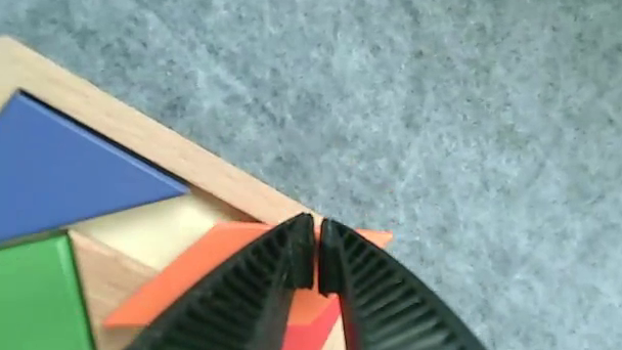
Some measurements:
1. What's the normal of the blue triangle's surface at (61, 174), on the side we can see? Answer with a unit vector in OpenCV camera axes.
x=0.24, y=0.01, z=-0.97
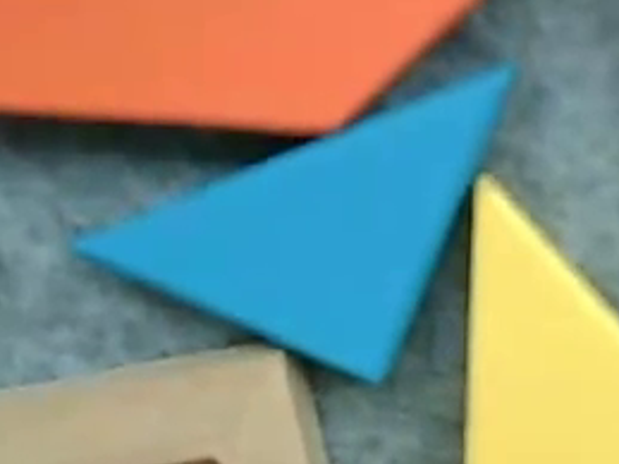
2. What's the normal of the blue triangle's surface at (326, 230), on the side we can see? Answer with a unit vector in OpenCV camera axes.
x=-0.21, y=0.13, z=-0.97
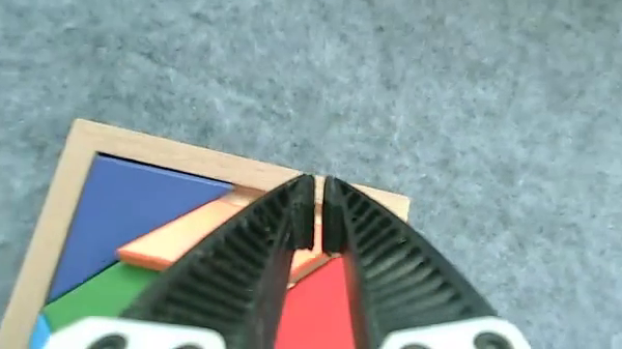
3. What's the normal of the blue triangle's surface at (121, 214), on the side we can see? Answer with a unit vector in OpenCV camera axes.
x=0.06, y=-0.04, z=-1.00
